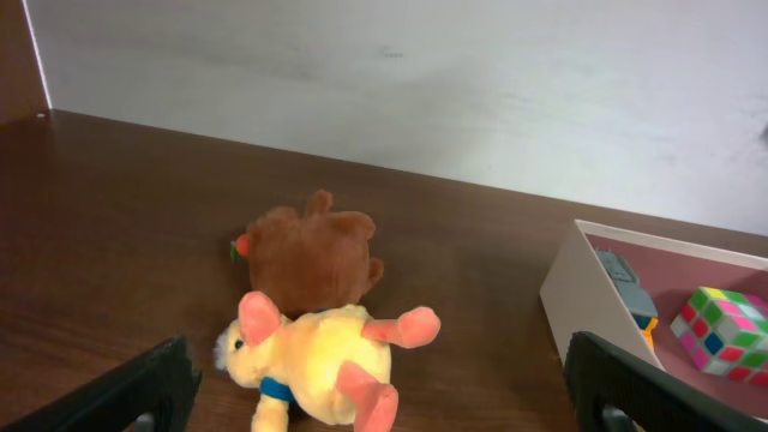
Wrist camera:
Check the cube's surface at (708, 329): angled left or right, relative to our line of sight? left
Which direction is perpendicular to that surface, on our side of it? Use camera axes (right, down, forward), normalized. [-0.99, -0.14, 0.00]
